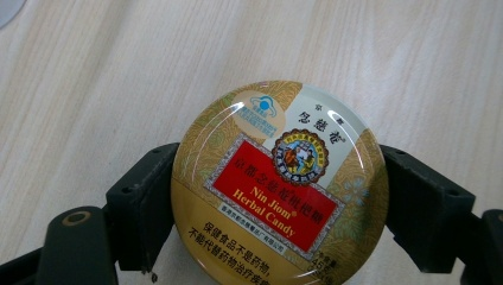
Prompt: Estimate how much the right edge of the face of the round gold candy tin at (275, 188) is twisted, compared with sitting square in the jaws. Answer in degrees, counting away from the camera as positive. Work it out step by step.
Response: Normal (right, down, forward): x=-0.01, y=-0.07, z=-1.00
Line between the fingertips: x=1.00, y=0.00, z=0.00
Result: -1

